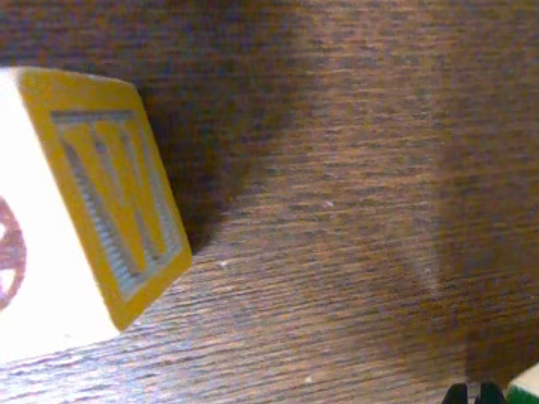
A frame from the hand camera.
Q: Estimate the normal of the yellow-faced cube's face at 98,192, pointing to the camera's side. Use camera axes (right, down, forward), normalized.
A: x=0.96, y=-0.21, z=-0.19
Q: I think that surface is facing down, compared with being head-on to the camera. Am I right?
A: no
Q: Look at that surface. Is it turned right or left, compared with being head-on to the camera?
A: right
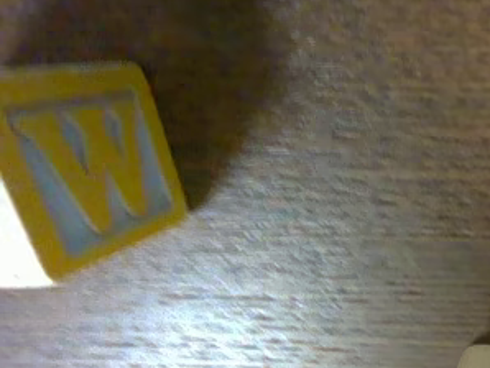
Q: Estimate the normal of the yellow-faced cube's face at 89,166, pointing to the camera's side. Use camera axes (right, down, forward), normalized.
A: x=0.81, y=-0.07, z=-0.58
